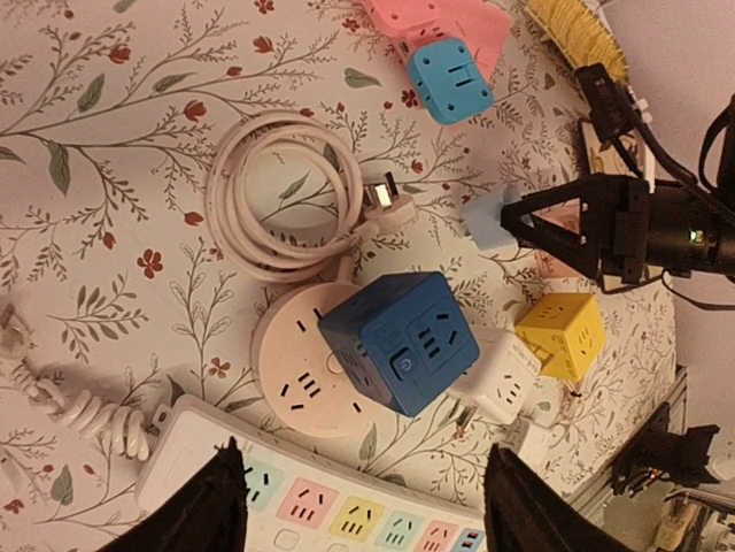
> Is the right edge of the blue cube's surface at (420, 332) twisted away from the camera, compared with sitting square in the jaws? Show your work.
Normal (right, down, forward): (0.45, -0.05, -0.89)
Line between the fingertips: (1.00, 0.00, 0.00)
Result: yes
